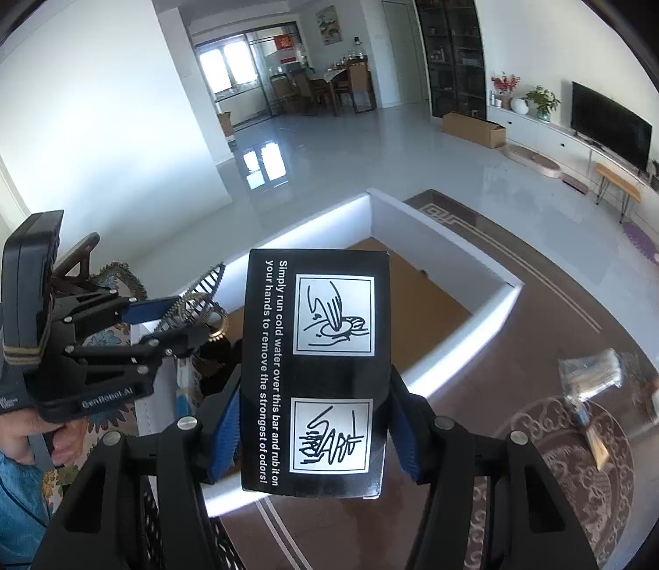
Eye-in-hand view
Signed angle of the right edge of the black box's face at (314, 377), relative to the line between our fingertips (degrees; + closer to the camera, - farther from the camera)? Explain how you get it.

Normal (right, down, forward): [0.03, -0.26, -0.96]
Line between the fingertips: [1.00, 0.00, 0.06]
Result: 2

